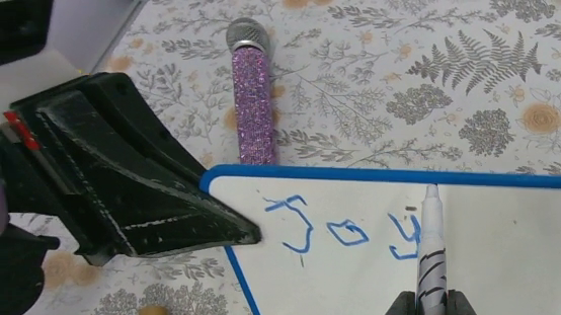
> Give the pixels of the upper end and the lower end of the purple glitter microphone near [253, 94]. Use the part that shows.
[247, 18] and [259, 163]
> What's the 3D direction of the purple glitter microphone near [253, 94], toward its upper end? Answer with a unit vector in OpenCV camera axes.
(-0.06, -0.82, 0.58)
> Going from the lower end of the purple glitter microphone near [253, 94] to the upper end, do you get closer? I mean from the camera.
no
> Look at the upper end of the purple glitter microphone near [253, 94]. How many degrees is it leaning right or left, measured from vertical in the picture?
left by 5°
